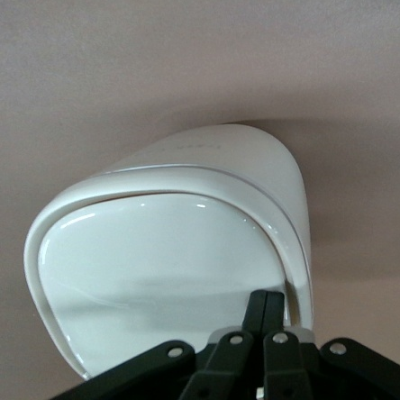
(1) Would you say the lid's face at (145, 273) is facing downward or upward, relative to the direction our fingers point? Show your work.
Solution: Normal (right, down, forward): (-0.28, 0.38, -0.88)
Fingers: (0.26, -0.17, 0.95)
Result: down
